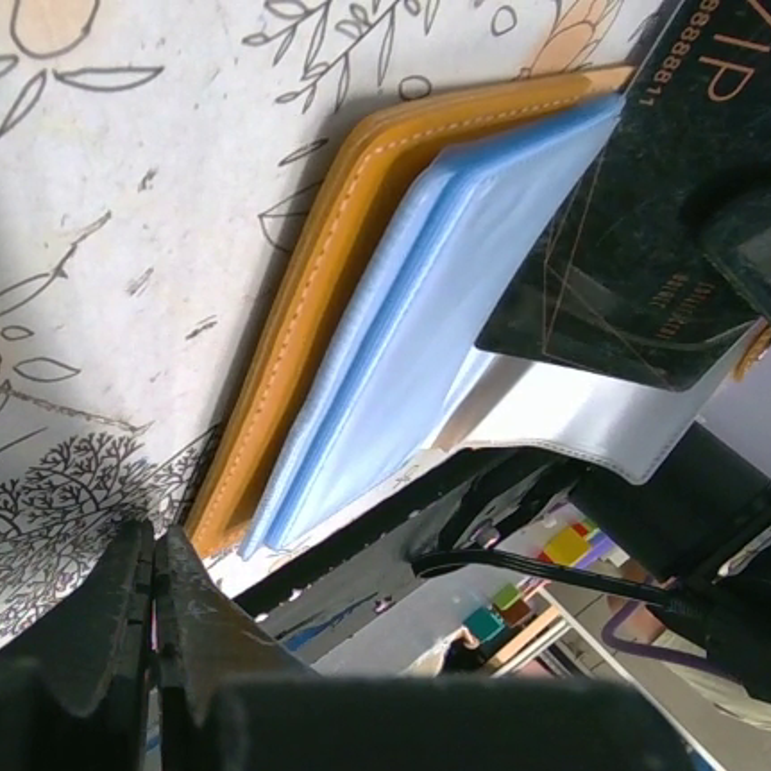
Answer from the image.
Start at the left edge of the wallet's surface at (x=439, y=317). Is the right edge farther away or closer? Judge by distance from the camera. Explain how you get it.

Normal (right, down, forward): (0.75, 0.60, -0.28)
Result: farther away

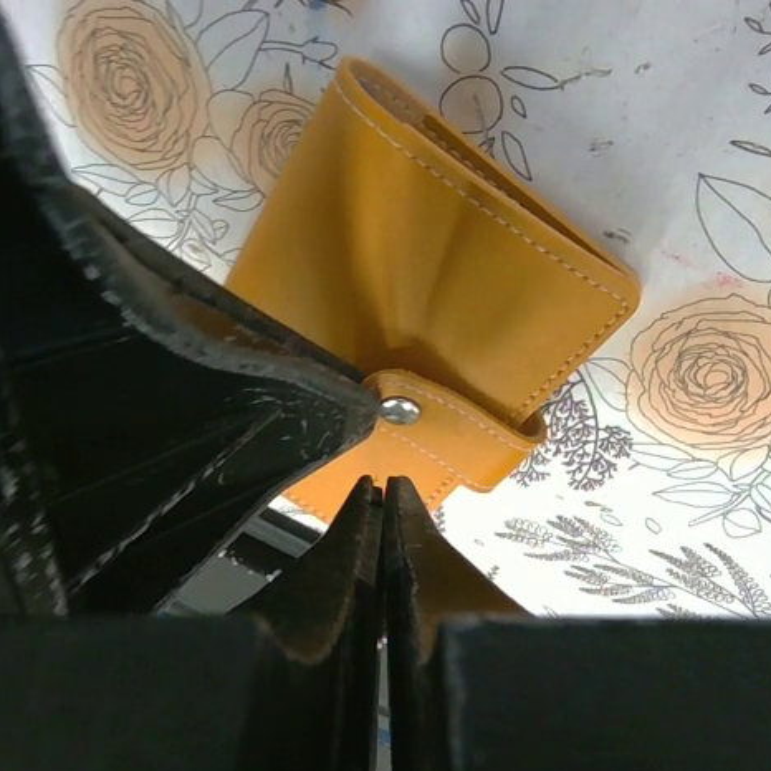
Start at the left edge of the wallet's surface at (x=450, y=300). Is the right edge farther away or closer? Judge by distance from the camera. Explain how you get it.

Normal (right, down, forward): (-0.23, 0.56, -0.79)
Result: closer

